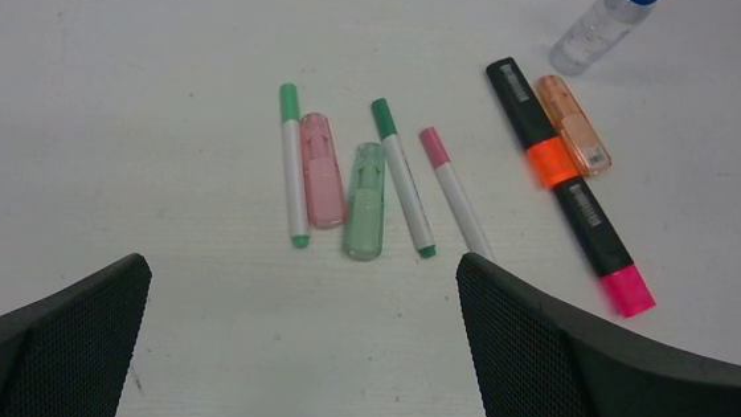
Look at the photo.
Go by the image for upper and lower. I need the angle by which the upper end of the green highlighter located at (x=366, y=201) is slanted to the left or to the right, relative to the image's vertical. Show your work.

Ends: upper (x=369, y=142); lower (x=362, y=260)
Result: right by 4 deg

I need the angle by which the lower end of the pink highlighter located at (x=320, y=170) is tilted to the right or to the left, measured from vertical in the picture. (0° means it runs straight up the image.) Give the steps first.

Ends: lower (x=328, y=227); upper (x=311, y=113)
Result: right by 9 deg

